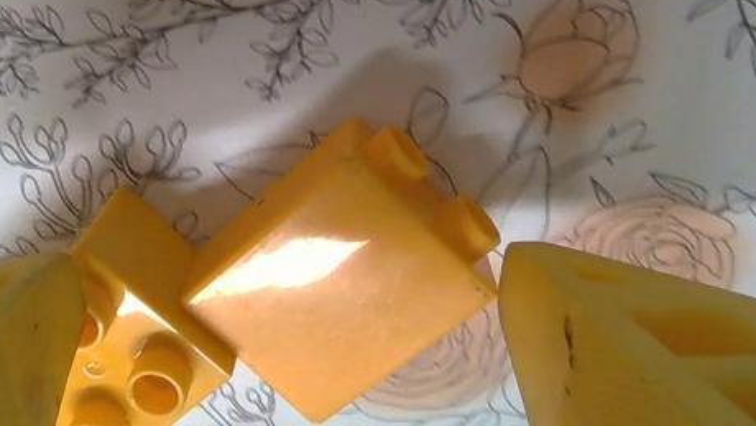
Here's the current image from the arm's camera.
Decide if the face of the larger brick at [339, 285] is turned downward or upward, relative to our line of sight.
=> down
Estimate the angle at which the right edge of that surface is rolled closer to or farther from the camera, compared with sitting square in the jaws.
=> 7° closer
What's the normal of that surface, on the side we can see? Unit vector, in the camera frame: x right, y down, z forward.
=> (0.02, 0.54, -0.84)
